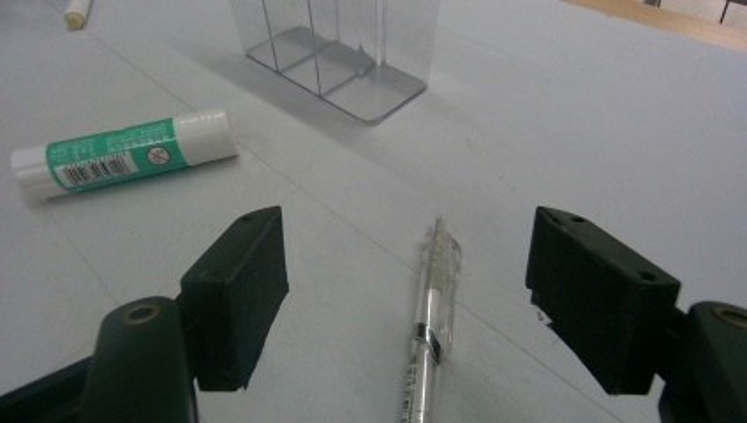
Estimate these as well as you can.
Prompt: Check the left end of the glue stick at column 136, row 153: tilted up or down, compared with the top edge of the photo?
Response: Down.

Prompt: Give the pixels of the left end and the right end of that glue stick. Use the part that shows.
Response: column 16, row 178 and column 231, row 132

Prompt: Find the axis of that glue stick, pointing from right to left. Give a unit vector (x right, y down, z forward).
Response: (-0.93, 0.26, -0.24)

